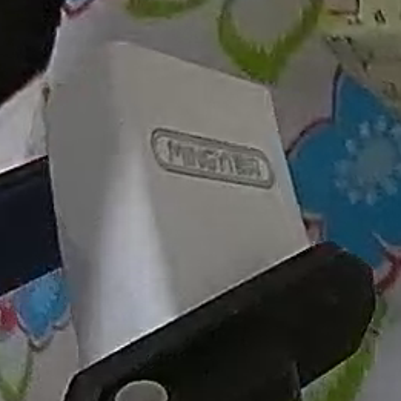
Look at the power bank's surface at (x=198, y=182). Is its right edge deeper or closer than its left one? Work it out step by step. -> Normal (right, down, forward): (0.56, -0.44, -0.70)
Result: Deeper.
